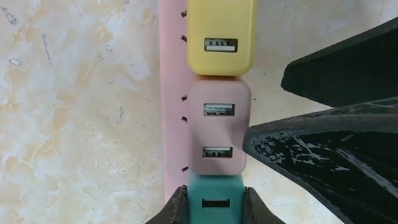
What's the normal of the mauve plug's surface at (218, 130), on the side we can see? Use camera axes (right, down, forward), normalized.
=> [-0.02, 0.21, -0.98]
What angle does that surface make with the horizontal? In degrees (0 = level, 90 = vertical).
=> 1 deg
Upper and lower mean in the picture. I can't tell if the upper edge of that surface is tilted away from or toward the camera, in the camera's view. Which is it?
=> toward
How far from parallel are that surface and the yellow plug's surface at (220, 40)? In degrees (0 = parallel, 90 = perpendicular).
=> 1 deg
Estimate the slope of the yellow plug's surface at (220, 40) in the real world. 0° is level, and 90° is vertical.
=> 1 deg
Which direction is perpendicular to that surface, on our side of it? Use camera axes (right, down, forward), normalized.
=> [-0.04, 0.20, -0.98]
